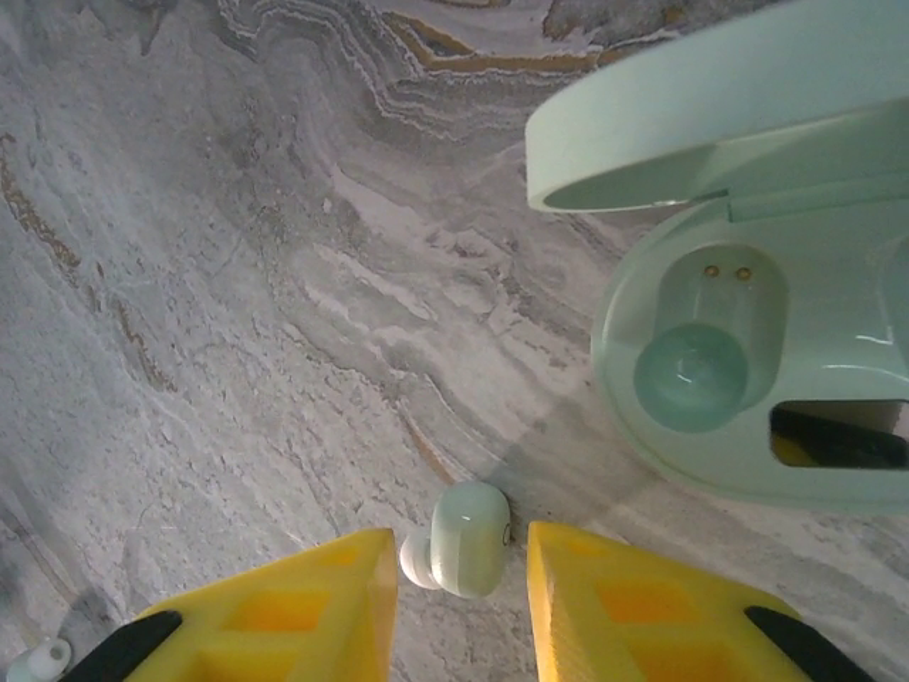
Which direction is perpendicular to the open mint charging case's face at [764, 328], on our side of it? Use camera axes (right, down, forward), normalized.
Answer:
x=-0.49, y=0.07, z=-0.87
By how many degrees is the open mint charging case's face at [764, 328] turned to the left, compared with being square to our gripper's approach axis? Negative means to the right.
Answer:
31
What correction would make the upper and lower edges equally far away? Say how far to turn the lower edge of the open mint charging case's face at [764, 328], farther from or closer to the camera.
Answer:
Turn it 3° closer to the camera
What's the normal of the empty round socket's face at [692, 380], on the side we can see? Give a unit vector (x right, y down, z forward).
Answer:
x=-0.48, y=0.07, z=-0.87
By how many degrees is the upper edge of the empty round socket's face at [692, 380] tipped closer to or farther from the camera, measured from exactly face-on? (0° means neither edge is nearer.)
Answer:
7° closer
